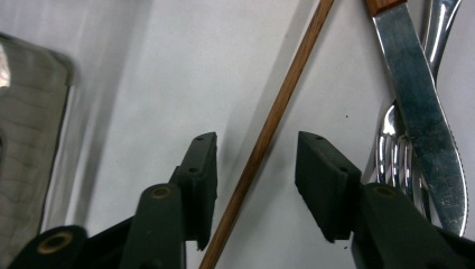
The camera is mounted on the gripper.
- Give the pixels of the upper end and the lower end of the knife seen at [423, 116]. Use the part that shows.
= [389, 9] and [463, 234]
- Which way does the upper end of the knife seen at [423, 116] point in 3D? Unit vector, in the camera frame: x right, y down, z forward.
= (-0.32, -0.95, -0.02)
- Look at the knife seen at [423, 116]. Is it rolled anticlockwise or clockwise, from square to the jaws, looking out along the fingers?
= anticlockwise
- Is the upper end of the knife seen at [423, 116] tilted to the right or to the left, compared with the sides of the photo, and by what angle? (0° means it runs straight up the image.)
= 18 degrees to the left
